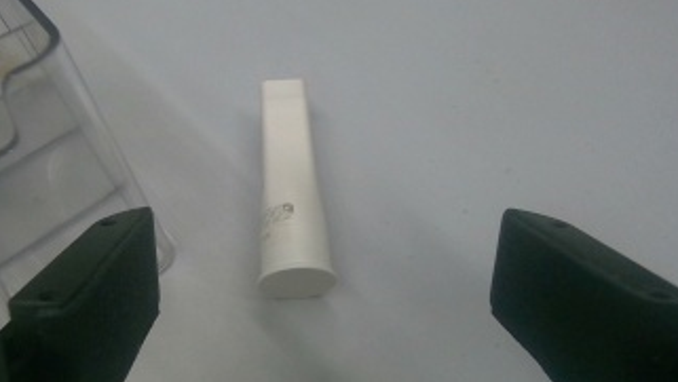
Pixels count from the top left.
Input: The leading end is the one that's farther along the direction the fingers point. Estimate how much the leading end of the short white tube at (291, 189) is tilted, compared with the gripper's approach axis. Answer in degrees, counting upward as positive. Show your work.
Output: Ends: upper (283, 79); lower (300, 297)
Axis, lower to upper (right, down, forward): [-0.12, -0.82, 0.56]
Fingers: [-0.14, -0.28, 0.95]
Result: 39
